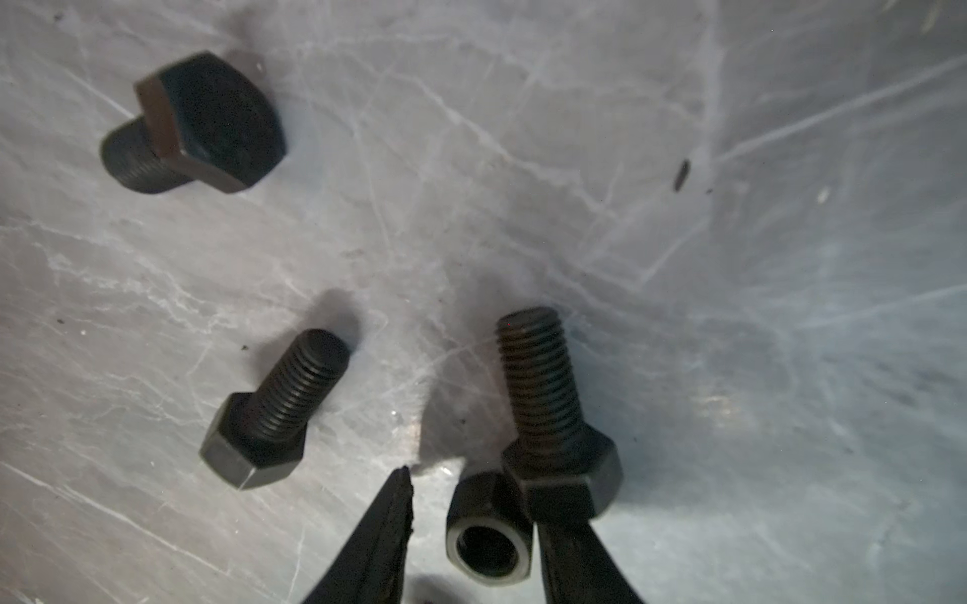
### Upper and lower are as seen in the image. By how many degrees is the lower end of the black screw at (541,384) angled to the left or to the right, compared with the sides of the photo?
13 degrees right

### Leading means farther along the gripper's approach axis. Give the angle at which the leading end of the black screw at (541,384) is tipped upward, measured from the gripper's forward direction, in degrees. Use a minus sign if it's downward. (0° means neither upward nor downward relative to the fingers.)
65

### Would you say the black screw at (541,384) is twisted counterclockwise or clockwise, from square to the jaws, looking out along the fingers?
CCW

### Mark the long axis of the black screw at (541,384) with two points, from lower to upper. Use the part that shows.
(561,468) and (523,310)

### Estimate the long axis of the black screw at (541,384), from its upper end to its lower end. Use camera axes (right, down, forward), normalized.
[0.25, 0.97, 0.06]

